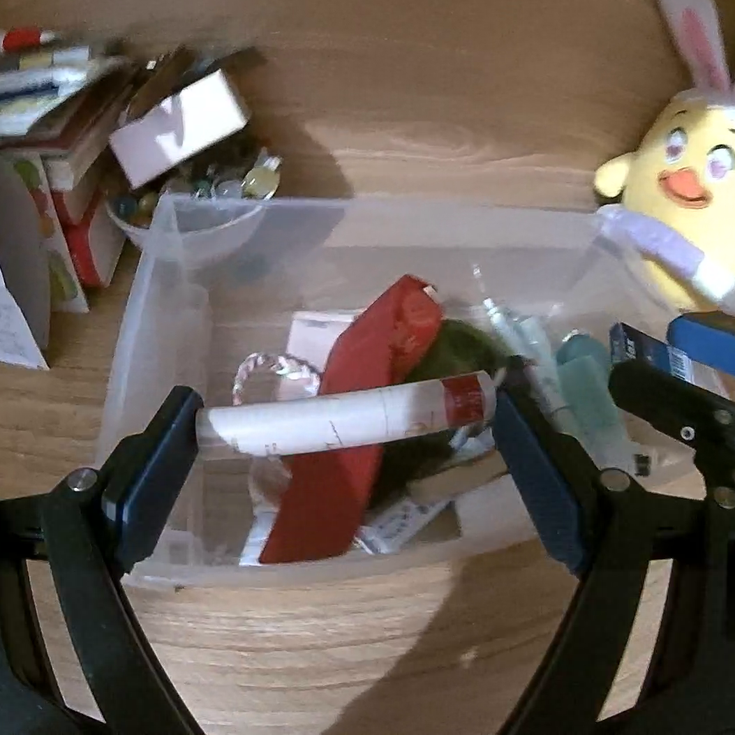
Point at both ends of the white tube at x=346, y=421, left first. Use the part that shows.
x=196, y=436 and x=495, y=394
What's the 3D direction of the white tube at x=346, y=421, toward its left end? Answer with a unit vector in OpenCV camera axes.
x=-0.98, y=0.13, z=-0.15
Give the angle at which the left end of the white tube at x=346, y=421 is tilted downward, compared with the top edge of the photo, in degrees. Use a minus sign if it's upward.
8
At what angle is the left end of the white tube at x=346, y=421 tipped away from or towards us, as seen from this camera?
towards us by 6°
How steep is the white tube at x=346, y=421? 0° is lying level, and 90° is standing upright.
5°
